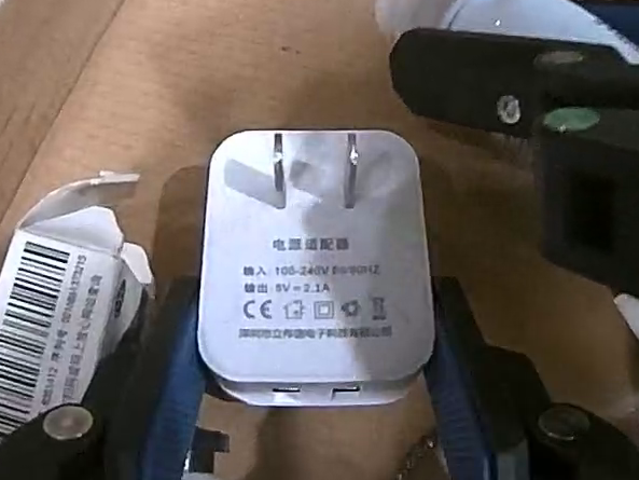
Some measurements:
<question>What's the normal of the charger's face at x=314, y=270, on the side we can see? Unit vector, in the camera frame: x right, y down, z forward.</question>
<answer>[-0.01, -0.44, -0.90]</answer>
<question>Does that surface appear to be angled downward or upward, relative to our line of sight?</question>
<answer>Up.</answer>
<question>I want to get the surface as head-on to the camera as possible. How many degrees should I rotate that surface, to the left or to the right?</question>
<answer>Turn it 1° right.</answer>
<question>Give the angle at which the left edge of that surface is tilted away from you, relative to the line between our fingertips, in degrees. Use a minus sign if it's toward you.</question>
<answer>2</answer>
